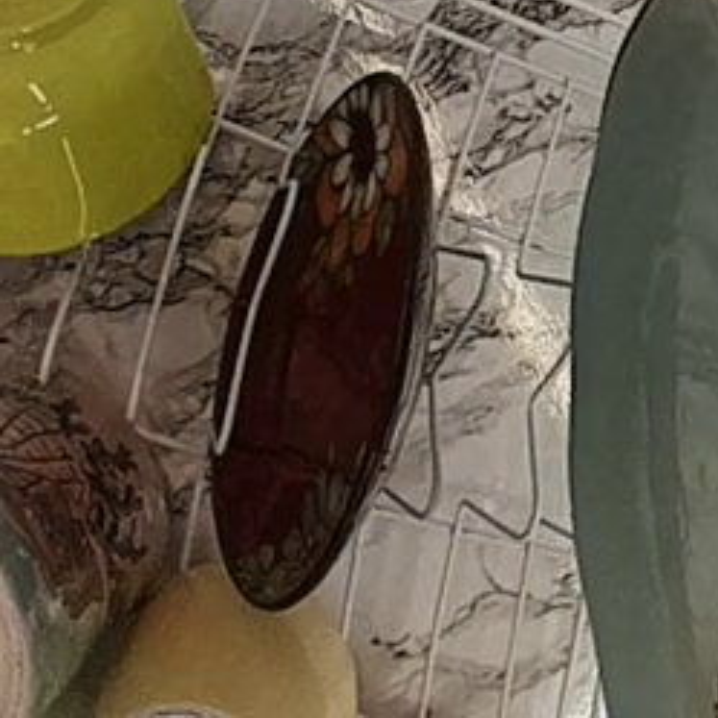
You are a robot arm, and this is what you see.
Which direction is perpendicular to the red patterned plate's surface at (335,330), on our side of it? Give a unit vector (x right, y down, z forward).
[-0.84, -0.25, -0.47]

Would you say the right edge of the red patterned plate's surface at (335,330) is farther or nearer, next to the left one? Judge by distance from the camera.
nearer

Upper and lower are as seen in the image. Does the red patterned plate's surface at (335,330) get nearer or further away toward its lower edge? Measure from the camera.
nearer

